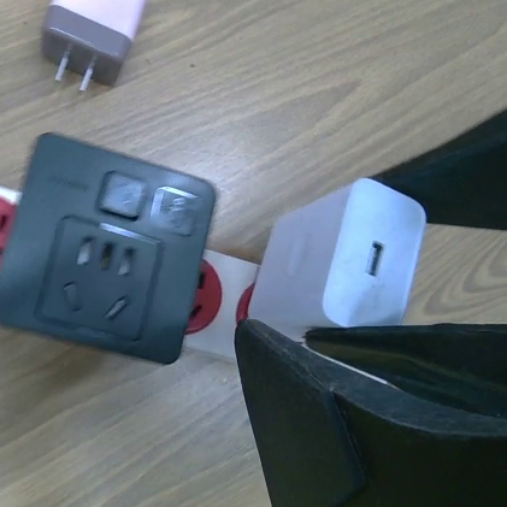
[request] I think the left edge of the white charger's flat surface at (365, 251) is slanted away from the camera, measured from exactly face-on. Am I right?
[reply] Nope.
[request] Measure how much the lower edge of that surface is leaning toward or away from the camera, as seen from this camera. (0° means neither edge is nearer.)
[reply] Toward the camera by 13 degrees.
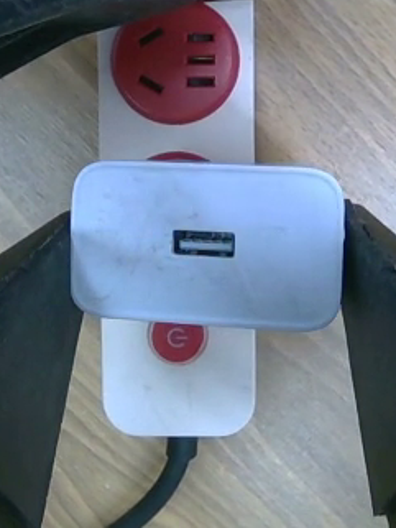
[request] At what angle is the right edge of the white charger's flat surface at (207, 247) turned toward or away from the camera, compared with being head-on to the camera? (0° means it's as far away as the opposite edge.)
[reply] Toward the camera by 6 degrees.
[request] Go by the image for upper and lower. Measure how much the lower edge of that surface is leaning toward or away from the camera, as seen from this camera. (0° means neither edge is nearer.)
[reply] Away from the camera by 8 degrees.
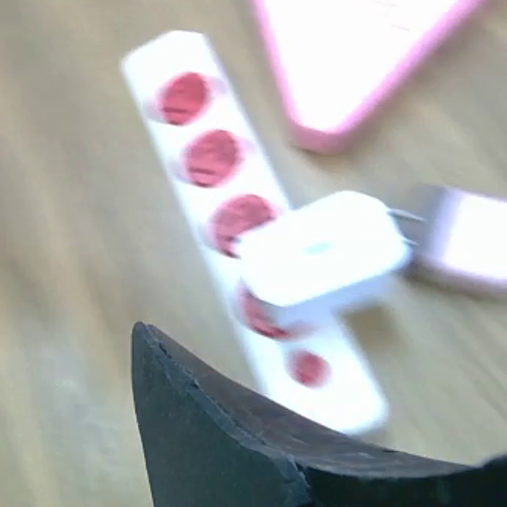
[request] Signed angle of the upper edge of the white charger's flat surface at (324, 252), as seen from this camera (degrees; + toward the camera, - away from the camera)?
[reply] -20
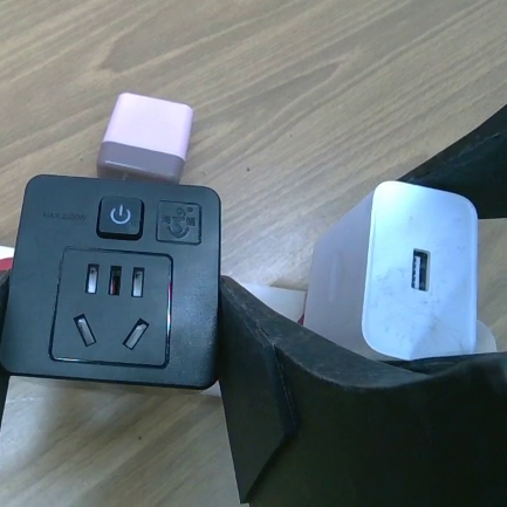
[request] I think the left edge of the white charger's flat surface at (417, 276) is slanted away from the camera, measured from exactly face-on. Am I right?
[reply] Nope.
